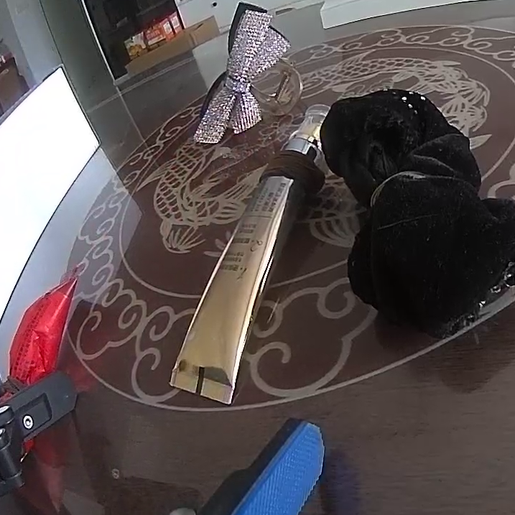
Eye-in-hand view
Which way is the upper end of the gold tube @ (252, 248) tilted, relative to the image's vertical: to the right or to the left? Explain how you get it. Ends: upper (330, 110); lower (194, 394)
Result: to the right
